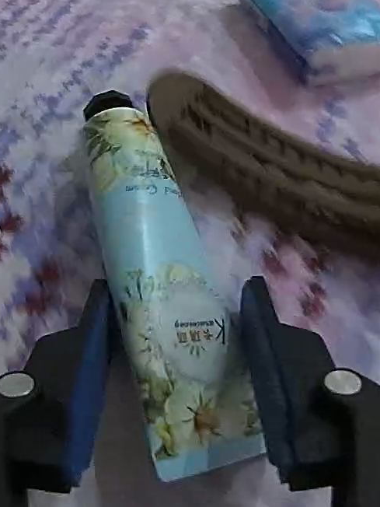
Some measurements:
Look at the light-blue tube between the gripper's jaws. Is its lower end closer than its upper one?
Yes
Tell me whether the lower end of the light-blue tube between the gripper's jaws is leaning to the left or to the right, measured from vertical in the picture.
Right
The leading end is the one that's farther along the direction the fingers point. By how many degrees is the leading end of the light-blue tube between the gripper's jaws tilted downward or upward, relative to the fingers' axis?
40° up
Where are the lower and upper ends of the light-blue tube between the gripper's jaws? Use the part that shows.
<222, 466> and <107, 92>
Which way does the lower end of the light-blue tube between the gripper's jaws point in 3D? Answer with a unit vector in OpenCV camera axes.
(0.30, 0.86, -0.41)
